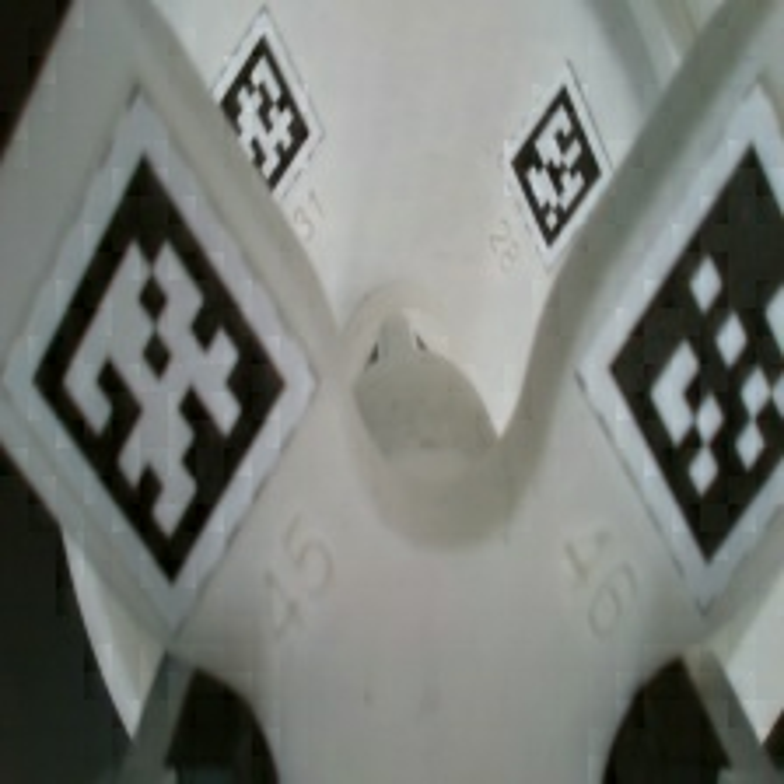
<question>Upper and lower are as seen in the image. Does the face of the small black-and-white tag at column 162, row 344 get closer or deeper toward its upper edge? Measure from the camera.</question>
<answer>Closer</answer>
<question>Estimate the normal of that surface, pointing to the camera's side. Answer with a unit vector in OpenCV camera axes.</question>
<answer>x=0.06, y=0.34, z=-0.94</answer>
